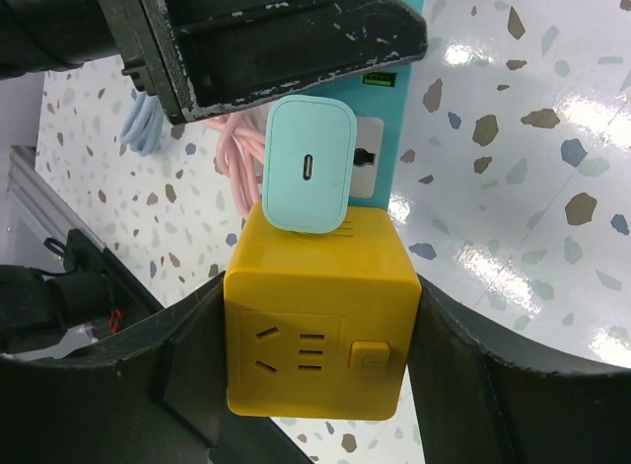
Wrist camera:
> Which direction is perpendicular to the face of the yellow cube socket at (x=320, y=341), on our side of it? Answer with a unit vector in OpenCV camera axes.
x=0.00, y=0.34, z=-0.94
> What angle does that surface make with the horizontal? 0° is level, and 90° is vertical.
34 degrees
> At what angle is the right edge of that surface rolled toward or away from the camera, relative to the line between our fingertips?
away by 1 degree
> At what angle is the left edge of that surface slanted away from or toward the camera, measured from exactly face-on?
toward by 1 degree
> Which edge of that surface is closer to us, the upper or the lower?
upper
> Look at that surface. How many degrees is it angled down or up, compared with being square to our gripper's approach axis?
up by 30 degrees
